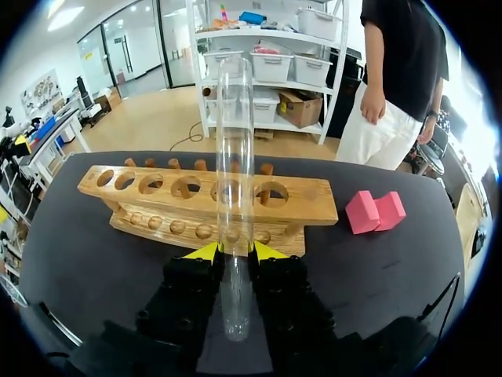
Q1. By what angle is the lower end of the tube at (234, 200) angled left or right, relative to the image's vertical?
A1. right by 1 degree

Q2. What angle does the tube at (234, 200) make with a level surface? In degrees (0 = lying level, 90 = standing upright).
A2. 35 degrees

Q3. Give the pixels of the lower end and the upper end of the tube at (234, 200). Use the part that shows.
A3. (238, 341) and (234, 57)

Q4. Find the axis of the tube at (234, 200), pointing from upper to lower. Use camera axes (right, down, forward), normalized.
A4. [0.02, 1.00, -0.03]

